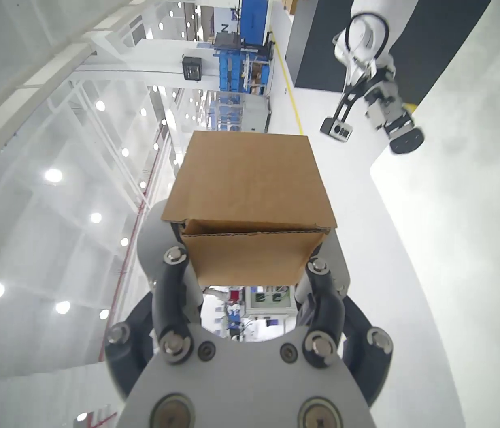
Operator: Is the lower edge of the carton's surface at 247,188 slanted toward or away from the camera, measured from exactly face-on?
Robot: Toward.
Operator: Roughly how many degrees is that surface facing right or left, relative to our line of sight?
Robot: 4° right.
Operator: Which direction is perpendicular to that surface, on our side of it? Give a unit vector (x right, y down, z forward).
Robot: x=0.05, y=-0.58, z=-0.81
